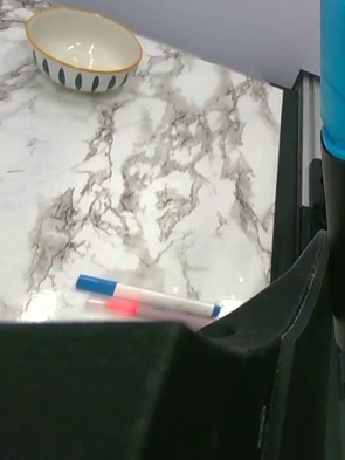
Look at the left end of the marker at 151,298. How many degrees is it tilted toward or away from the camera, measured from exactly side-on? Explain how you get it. Ends: left 77,281; right 219,313
Axis, right to left (right, down, forward): x=-0.95, y=-0.30, z=0.00
Result: 0 degrees.
